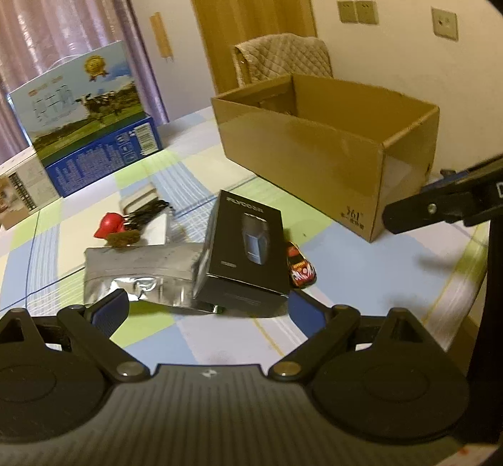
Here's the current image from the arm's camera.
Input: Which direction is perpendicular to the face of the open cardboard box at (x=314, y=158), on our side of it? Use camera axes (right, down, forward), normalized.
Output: x=-0.79, y=0.52, z=-0.34
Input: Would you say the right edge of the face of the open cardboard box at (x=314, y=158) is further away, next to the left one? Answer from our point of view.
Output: no
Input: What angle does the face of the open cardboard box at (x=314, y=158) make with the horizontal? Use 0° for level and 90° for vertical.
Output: 88 degrees
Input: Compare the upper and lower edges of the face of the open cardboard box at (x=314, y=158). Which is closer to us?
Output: upper
